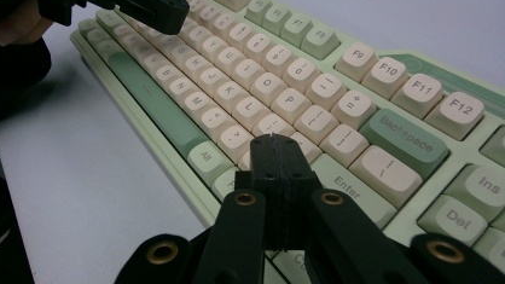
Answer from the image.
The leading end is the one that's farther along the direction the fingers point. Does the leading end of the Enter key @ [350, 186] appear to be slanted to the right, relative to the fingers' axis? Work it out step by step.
Ends: left [314, 159]; right [391, 217]
Axis, right to left (right, down, forward): x=-0.68, y=-0.57, z=0.46
Fingers: x=-0.02, y=-0.32, z=0.95
Result: no

